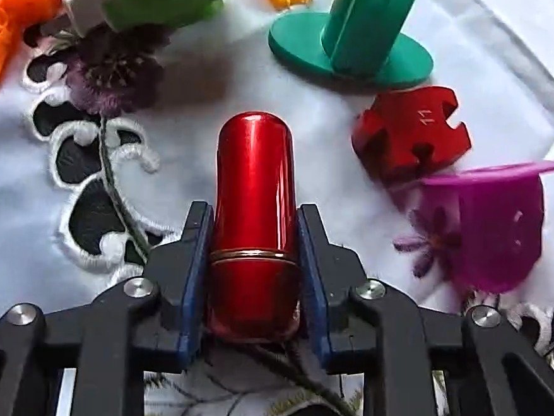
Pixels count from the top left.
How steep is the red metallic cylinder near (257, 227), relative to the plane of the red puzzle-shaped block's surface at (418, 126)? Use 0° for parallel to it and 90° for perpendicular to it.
2°

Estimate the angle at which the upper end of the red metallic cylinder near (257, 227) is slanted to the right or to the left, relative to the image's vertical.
right by 1°

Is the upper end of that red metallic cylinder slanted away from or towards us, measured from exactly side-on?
away

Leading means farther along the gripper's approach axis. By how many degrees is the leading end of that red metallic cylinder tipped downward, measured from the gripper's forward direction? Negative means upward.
-42

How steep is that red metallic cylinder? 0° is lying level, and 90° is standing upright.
3°

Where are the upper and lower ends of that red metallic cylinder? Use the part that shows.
(259, 111) and (254, 343)

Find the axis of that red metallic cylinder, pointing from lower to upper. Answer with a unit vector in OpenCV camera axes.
(0.00, -0.95, 0.31)

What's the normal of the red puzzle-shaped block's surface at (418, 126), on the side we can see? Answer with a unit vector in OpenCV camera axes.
(0.13, -0.27, -0.95)

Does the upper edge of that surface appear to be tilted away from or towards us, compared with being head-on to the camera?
away

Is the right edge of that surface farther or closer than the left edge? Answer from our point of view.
farther

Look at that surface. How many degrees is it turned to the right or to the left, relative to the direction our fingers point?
right by 4°

